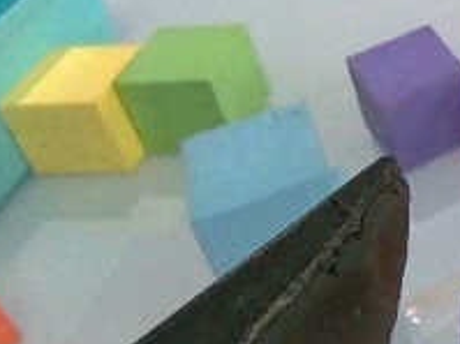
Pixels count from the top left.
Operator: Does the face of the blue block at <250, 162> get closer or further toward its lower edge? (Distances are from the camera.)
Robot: closer
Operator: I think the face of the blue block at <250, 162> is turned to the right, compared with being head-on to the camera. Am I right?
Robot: no
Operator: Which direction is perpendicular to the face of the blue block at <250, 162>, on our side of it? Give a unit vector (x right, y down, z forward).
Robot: x=-0.30, y=-0.70, z=-0.65
